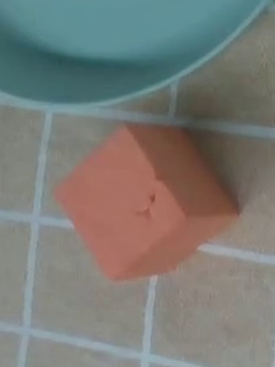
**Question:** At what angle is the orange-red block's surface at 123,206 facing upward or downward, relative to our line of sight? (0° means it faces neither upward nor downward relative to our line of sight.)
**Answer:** down by 3°

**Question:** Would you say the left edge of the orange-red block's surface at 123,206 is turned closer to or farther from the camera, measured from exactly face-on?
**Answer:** farther

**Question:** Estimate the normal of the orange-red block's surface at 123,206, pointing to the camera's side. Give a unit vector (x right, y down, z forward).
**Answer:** (-0.53, 0.03, -0.85)

